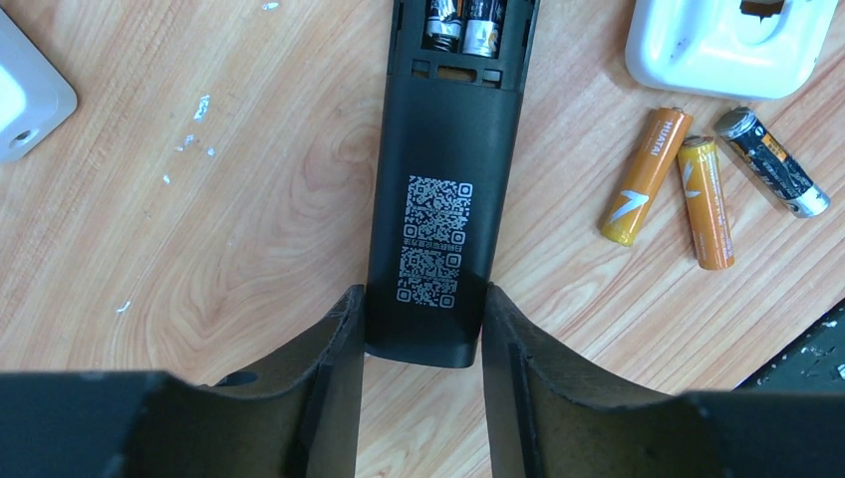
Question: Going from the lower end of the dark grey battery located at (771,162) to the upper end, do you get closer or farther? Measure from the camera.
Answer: Closer.

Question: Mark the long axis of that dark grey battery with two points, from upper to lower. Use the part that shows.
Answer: (727,112) and (818,214)

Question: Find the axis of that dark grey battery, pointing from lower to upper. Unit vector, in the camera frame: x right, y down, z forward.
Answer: x=-0.75, y=-0.63, z=-0.18

